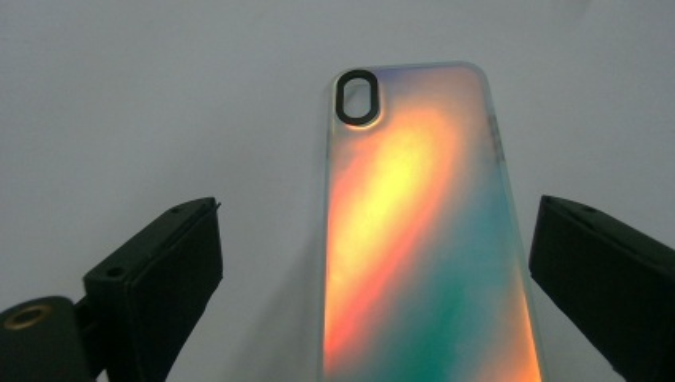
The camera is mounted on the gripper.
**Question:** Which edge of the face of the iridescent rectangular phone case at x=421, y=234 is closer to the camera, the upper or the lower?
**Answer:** lower

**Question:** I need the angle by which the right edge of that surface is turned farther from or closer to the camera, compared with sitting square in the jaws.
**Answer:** closer by 5 degrees

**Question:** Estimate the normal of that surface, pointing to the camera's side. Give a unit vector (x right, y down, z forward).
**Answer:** [-0.10, -0.42, -0.90]

